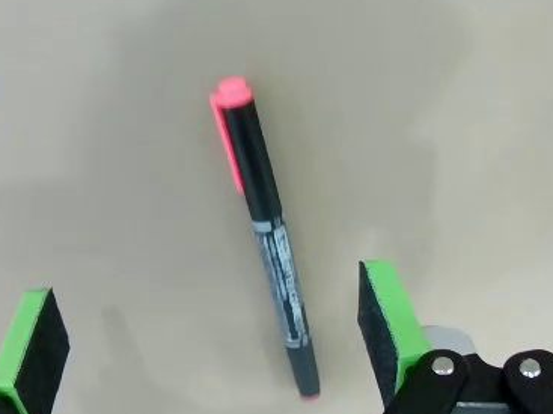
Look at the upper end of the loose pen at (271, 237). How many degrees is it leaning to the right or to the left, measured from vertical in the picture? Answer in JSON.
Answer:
{"direction": "left", "degrees": 15}
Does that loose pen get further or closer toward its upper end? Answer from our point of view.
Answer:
closer
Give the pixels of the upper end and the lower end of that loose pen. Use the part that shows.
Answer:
(226, 79) and (313, 396)
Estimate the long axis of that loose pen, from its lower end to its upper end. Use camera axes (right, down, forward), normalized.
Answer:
x=-0.23, y=-0.86, z=-0.46
